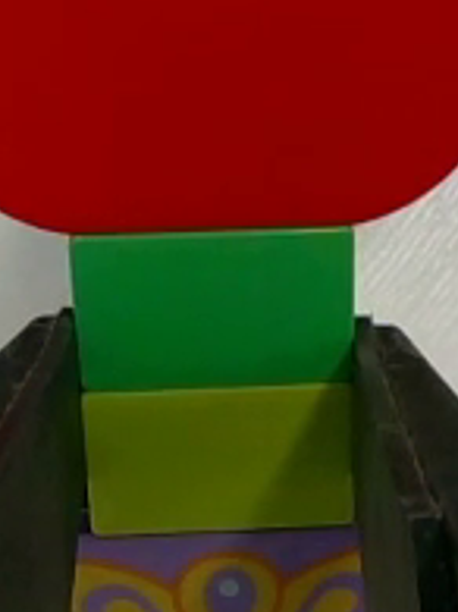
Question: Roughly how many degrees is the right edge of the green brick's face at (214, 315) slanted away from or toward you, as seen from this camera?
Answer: 1 degree away from me

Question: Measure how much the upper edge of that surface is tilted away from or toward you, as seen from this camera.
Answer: 23 degrees toward me

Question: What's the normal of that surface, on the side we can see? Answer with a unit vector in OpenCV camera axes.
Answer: [0.03, 0.38, -0.92]

